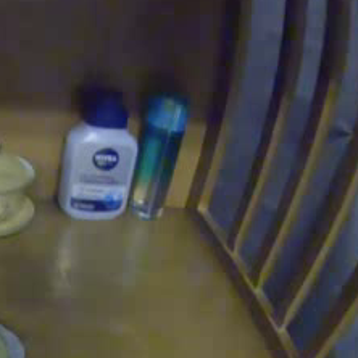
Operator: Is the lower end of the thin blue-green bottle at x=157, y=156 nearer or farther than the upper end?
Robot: farther
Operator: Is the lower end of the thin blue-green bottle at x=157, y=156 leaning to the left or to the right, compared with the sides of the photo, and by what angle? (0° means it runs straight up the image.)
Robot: to the left by 13 degrees
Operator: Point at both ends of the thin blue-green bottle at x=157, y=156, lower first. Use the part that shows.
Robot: x=141, y=218 and x=170, y=93
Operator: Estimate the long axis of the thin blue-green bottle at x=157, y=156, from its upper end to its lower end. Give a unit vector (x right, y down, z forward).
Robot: (-0.26, 0.85, 0.46)
